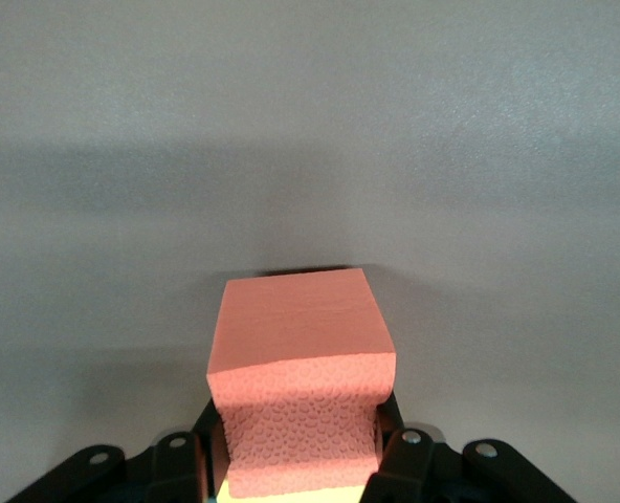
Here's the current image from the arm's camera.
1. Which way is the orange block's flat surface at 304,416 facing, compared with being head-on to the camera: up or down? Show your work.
Normal (right, down, forward): x=0.04, y=0.33, z=-0.94
Result: Down.
